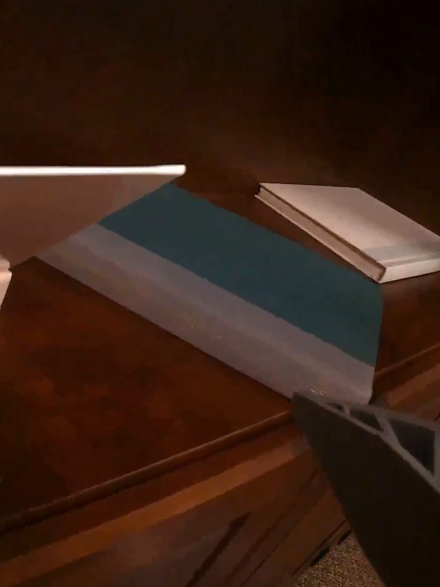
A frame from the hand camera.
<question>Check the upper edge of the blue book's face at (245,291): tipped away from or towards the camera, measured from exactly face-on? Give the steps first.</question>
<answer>Normal (right, down, forward): (0.35, -0.79, -0.50)
Result: Away from the camera.</answer>
